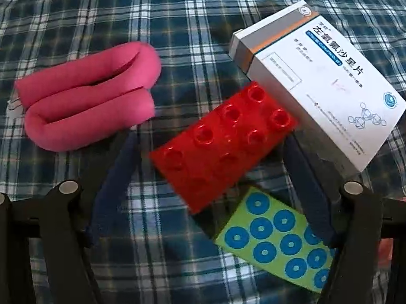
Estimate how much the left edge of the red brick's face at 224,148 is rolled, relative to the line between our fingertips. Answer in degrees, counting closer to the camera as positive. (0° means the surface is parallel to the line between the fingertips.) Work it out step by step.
Normal (right, down, forward): x=0.08, y=-0.22, z=-0.97
Line between the fingertips: x=1.00, y=0.01, z=-0.01
Result: 5
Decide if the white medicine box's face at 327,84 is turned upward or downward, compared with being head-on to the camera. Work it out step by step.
Normal (right, down, forward): x=0.07, y=-0.26, z=-0.96
Result: up
